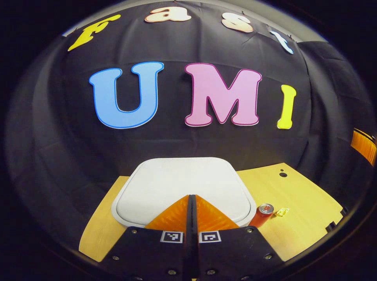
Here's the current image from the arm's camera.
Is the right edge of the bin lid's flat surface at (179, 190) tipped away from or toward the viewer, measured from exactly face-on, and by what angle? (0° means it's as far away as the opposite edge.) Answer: 4° toward the viewer
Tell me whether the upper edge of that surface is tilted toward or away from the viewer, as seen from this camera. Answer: Away from the viewer
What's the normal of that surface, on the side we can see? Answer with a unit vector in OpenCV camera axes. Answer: [-0.01, -0.95, -0.32]
